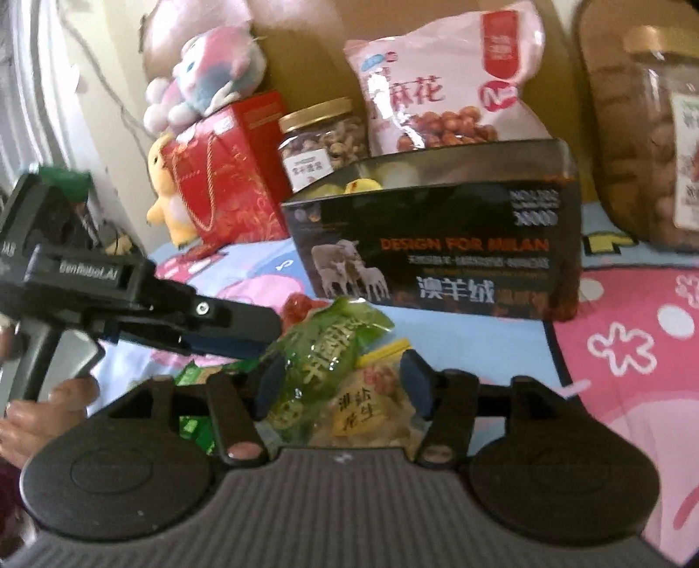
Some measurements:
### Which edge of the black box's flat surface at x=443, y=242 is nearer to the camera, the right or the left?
The right edge.

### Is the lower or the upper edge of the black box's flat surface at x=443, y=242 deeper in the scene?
The lower edge.

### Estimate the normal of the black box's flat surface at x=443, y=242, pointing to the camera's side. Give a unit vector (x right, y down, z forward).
[-0.52, 0.54, -0.66]

